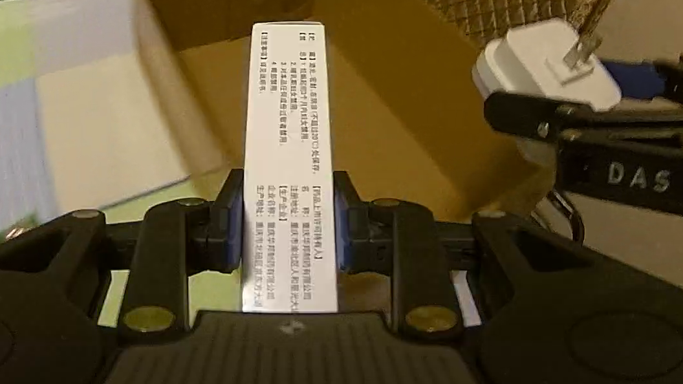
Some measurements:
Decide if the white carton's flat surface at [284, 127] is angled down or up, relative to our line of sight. up
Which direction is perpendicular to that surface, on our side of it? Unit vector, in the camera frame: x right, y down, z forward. (0.09, -0.39, -0.91)
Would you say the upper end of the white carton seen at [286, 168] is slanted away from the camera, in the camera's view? yes
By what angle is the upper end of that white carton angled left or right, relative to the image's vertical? 0 degrees
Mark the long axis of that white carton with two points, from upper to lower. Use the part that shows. [287, 22] and [287, 313]
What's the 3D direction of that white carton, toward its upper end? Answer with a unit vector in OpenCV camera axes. (-0.06, -0.93, 0.37)
